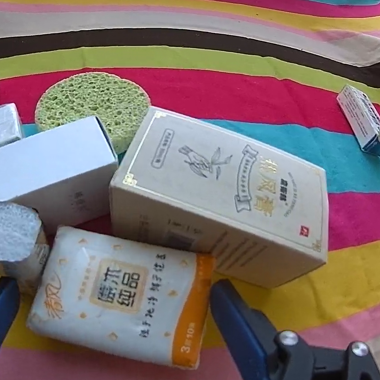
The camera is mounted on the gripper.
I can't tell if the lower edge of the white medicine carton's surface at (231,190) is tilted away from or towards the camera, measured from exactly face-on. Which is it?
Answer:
Towards.
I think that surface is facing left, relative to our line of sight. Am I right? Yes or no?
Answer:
No.
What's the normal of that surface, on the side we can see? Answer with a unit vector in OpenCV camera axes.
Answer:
(0.19, -0.48, -0.85)
